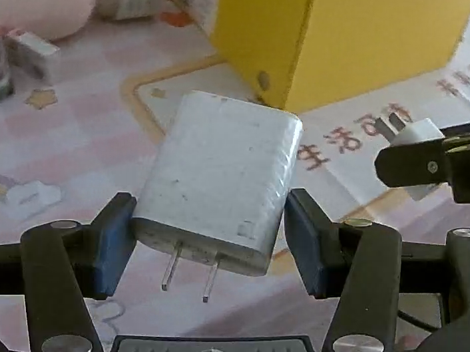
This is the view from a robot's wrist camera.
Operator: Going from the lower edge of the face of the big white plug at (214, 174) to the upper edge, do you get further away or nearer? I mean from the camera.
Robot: further away
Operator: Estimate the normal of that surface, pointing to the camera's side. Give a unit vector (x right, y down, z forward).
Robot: (0.01, -0.52, -0.85)
